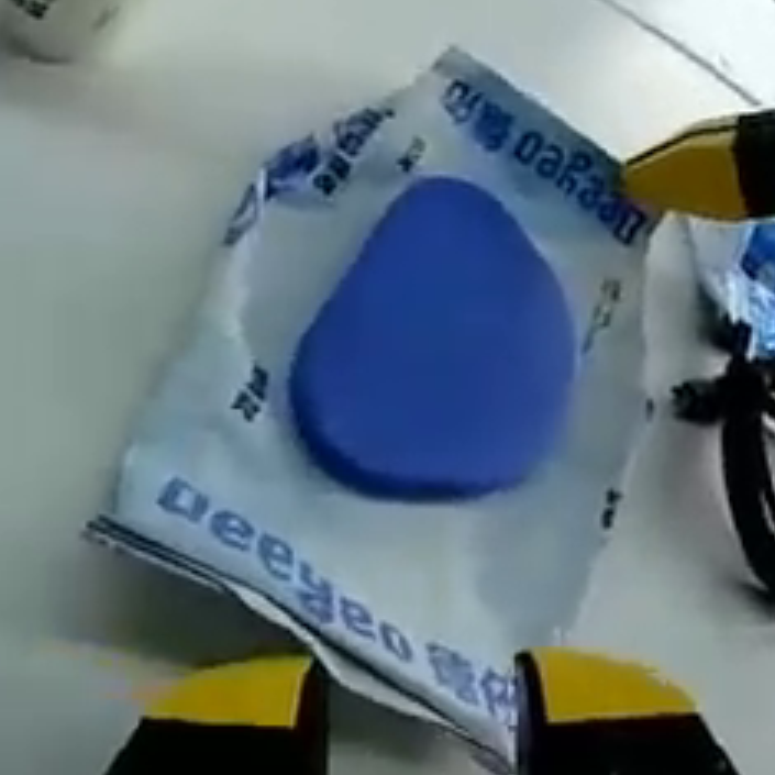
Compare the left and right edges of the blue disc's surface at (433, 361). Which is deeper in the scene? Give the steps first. Normal (right, down, forward): [0.44, -0.43, -0.79]
Result: right
